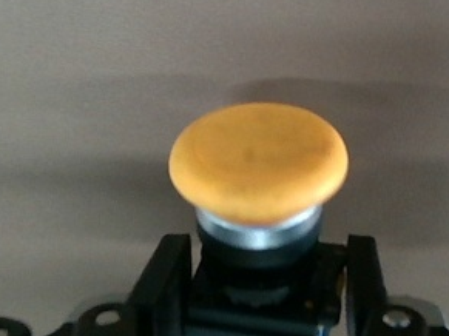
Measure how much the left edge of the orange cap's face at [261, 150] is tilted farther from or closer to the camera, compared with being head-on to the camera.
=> 5 deg farther from the camera
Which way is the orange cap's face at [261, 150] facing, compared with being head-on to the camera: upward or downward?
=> upward
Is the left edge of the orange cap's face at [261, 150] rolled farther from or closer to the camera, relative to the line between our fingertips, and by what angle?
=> 0 deg
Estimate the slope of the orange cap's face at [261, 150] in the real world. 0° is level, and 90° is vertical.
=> 80 deg
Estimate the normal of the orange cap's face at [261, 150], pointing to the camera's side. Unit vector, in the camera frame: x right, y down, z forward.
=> [-0.09, -0.75, -0.65]
